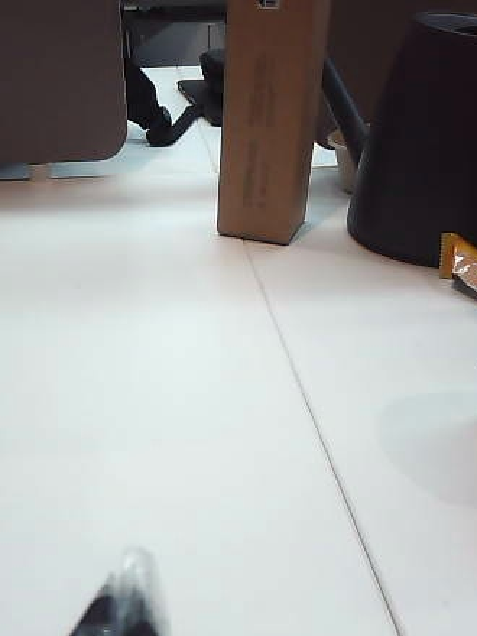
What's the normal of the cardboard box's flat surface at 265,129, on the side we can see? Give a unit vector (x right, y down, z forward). x=-0.29, y=0.46, z=-0.84
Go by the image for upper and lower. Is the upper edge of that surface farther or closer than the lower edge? closer
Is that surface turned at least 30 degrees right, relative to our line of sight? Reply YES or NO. NO
